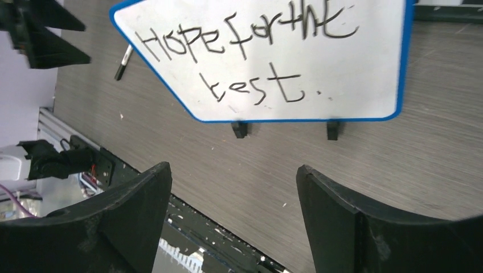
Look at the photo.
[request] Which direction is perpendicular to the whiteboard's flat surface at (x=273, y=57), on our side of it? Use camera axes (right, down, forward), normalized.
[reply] [-0.30, 0.82, -0.49]
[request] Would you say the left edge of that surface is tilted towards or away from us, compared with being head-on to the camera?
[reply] Away
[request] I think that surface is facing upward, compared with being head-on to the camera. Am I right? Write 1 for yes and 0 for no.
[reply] 0
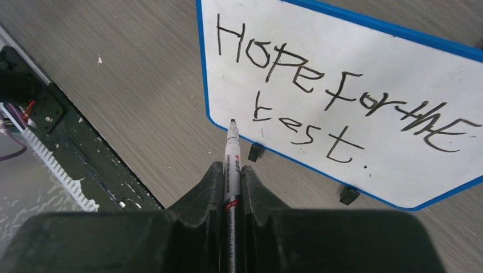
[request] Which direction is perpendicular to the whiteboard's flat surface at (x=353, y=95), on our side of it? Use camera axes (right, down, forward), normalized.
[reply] [-0.46, 0.73, -0.51]
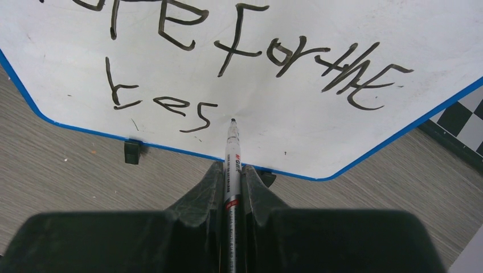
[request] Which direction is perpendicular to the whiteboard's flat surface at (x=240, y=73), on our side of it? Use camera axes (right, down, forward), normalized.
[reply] [-0.11, 0.83, -0.54]
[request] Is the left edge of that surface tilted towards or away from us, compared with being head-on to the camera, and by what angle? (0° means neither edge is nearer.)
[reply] Away by 8 deg
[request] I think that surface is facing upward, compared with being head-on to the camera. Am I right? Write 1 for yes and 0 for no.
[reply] 0
